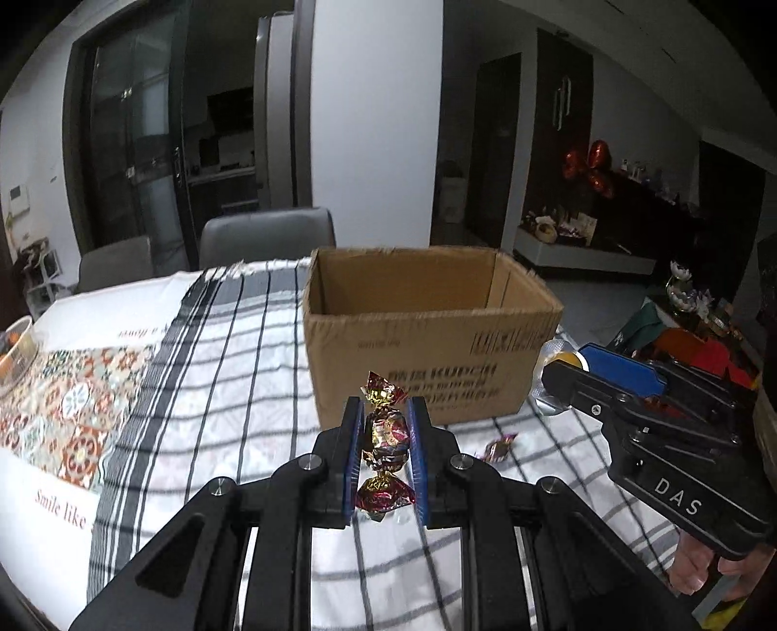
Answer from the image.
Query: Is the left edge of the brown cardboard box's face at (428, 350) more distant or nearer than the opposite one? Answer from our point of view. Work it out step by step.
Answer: Normal (right, down, forward): x=0.13, y=0.55, z=-0.82
Result: nearer
